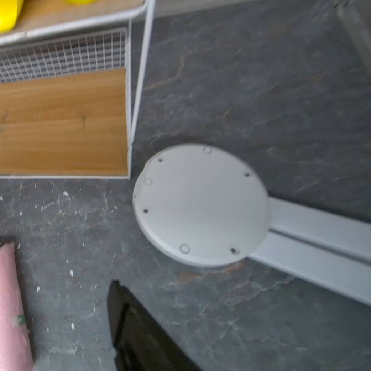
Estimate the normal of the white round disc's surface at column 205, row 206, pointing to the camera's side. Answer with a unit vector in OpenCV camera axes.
[0.13, -0.33, -0.94]
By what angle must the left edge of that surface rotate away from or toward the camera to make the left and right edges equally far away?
Turn it 11° away from the camera.
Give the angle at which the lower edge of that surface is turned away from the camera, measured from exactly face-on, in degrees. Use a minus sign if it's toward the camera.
-16
